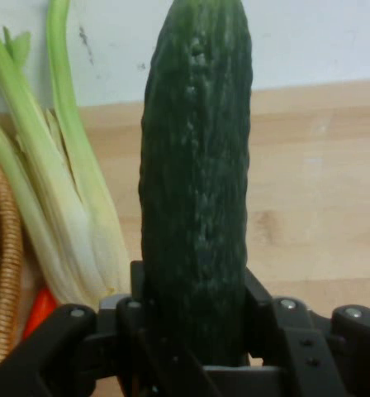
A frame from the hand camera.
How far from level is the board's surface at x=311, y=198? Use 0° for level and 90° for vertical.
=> 3°
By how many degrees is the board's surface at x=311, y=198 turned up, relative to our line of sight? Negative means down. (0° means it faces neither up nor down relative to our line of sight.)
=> 17
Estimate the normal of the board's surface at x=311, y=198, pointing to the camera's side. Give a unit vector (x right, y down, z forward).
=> [-0.01, -0.29, -0.96]
